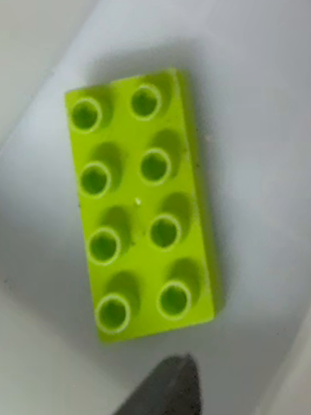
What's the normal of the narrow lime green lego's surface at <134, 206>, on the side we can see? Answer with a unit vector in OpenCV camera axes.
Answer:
(-0.35, 0.12, -0.93)
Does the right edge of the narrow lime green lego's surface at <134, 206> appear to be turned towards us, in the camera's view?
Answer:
Yes
